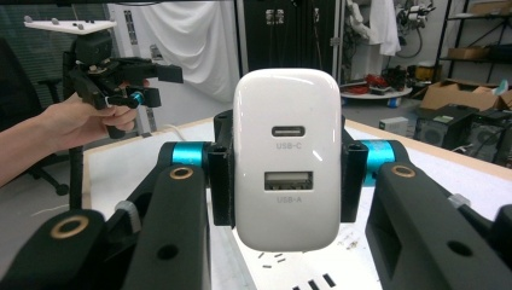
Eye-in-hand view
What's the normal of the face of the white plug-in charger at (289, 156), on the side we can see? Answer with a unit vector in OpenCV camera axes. (-0.02, 0.02, -1.00)
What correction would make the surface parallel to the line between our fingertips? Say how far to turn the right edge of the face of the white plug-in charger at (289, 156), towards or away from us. Turn it away from us by 1 degree.
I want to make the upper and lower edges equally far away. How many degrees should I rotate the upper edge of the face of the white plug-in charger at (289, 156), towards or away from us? Turn it away from us by 4 degrees.
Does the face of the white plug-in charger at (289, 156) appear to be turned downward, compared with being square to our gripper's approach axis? No.
